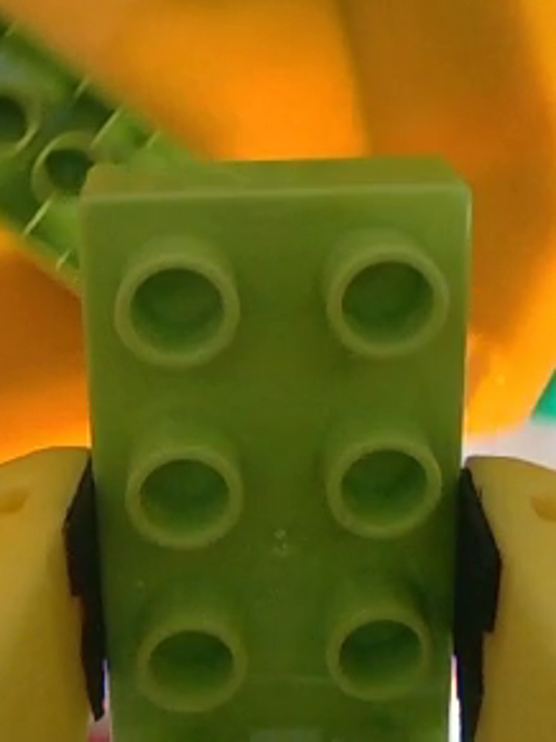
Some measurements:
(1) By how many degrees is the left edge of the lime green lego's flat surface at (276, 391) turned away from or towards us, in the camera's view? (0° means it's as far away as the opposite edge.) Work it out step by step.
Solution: Normal (right, down, forward): x=0.04, y=0.40, z=-0.92
Result: 3 deg towards
